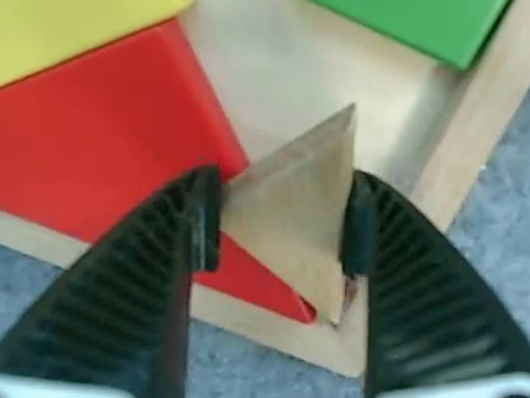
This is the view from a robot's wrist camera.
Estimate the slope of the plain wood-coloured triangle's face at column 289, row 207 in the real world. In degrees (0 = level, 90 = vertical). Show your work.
Normal (right, down, forward): (-0.20, 0.58, -0.79)
Up: (-0.13, 0.53, -0.84)
Result: 6 degrees

